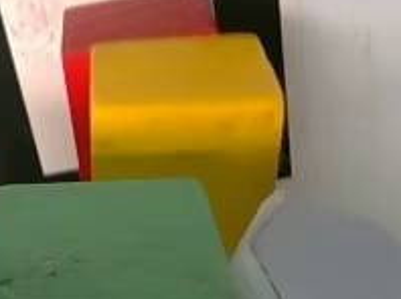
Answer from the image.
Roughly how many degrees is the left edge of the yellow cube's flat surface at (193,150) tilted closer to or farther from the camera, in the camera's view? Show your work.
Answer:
Normal (right, down, forward): [0.10, 0.42, -0.90]
Result: Closer to the camera by 6 degrees.
